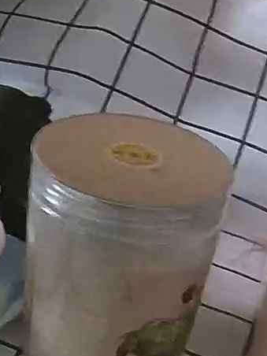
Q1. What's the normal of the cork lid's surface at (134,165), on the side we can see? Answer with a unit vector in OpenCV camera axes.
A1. (0.13, -0.84, -0.52)

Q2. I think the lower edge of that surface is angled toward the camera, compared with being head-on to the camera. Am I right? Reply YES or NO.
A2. YES

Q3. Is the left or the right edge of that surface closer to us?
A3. left

